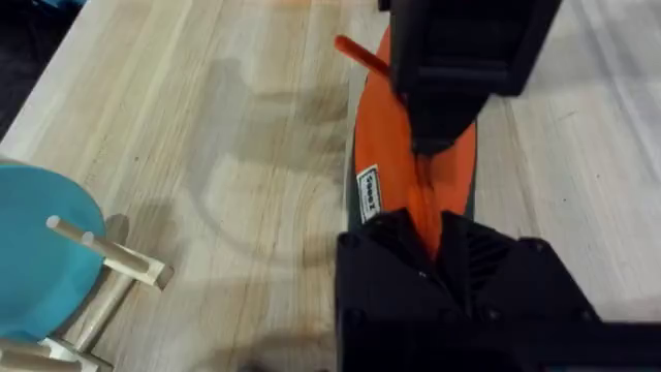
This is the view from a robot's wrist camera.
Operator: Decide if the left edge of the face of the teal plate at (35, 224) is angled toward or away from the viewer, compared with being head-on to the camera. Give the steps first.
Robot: Normal (right, down, forward): [0.85, 0.29, -0.43]
Result: Toward the viewer
